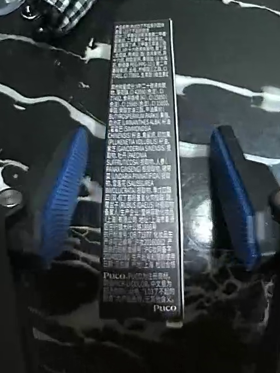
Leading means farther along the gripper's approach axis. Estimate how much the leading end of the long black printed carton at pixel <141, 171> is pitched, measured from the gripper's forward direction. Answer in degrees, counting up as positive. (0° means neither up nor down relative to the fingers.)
38
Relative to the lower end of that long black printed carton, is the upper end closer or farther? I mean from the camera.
farther
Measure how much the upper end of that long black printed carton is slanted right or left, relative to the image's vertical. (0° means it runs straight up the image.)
1 degree right
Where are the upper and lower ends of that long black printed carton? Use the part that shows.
<143, 19> and <140, 320>
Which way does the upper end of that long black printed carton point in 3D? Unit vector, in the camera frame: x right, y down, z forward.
x=0.01, y=-0.97, z=0.23
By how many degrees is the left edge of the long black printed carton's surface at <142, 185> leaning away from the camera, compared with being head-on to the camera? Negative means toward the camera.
6
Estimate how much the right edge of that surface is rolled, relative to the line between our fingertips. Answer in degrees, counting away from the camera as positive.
-5
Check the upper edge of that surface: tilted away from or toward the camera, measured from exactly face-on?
away
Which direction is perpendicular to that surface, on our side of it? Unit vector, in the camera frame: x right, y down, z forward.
x=-0.11, y=-0.23, z=-0.97
